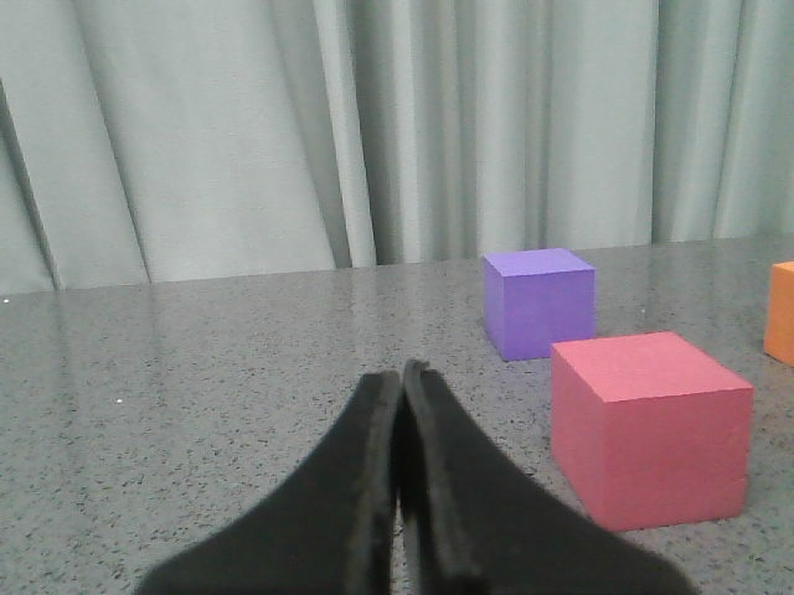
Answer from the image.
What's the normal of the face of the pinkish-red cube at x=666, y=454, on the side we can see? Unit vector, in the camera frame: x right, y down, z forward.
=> (0.05, 0.32, -0.94)
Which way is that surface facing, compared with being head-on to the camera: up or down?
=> Down
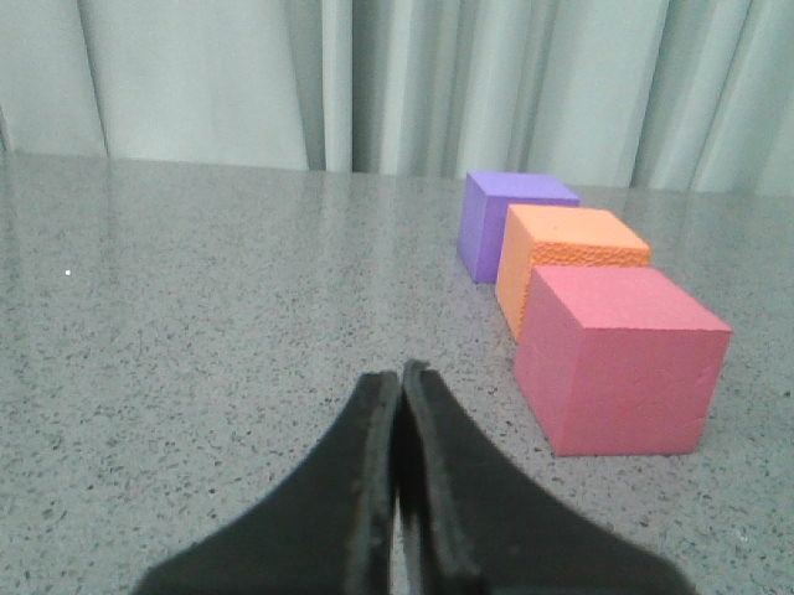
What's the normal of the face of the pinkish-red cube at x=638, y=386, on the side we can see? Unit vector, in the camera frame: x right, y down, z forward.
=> (0.07, 0.44, -0.90)
